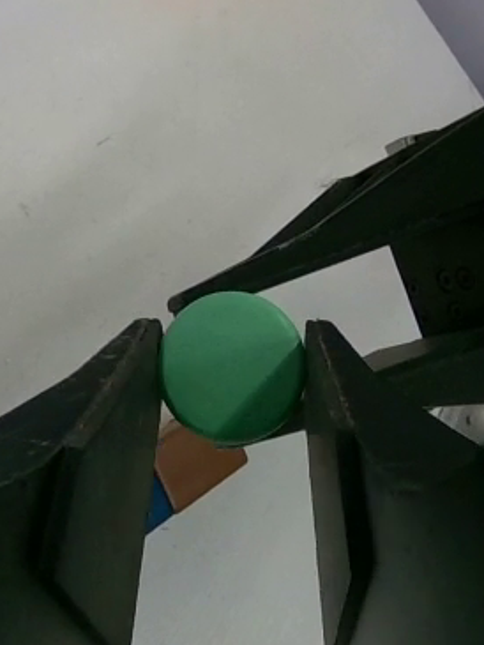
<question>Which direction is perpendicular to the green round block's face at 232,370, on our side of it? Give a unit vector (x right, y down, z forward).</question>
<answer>[-0.02, -0.19, -0.98]</answer>
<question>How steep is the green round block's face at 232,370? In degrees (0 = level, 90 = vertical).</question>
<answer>38 degrees</answer>
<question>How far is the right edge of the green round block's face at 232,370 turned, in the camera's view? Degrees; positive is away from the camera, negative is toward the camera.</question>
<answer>-2</answer>
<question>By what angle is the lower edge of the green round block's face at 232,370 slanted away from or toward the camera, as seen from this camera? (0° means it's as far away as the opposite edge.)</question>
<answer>toward by 7 degrees</answer>
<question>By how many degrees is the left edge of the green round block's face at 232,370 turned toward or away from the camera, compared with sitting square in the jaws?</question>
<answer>0 degrees</answer>
